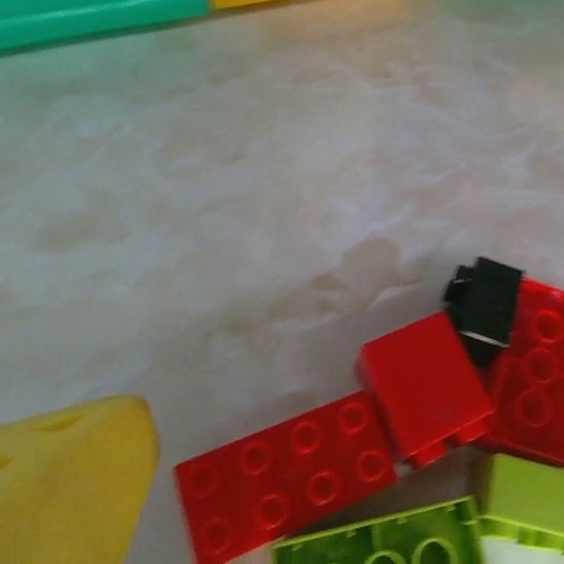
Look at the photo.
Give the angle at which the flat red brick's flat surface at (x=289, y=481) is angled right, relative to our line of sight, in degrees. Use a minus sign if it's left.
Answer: -1
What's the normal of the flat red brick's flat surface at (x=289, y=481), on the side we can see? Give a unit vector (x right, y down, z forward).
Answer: x=-0.04, y=-0.39, z=-0.92
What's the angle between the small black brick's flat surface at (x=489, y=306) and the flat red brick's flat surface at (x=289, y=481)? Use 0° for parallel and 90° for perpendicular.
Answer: 1 deg
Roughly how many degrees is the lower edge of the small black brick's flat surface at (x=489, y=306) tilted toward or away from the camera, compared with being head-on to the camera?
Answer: toward by 20 deg
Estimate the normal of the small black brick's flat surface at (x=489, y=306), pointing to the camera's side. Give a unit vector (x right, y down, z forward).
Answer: x=-0.03, y=-0.37, z=-0.93
